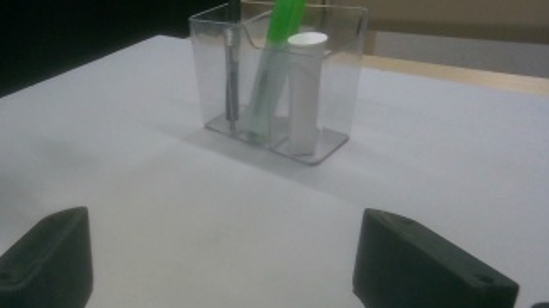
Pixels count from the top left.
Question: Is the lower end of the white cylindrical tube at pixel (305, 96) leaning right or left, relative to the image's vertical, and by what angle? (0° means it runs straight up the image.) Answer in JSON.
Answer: {"direction": "left", "degrees": 1}

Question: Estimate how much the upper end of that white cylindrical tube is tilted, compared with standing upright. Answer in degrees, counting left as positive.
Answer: 3

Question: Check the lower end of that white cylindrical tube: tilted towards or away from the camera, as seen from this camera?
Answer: away

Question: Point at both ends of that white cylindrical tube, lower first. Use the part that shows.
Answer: (304, 154) and (306, 32)

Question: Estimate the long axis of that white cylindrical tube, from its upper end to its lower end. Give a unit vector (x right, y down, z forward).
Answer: x=0.05, y=0.84, z=0.54

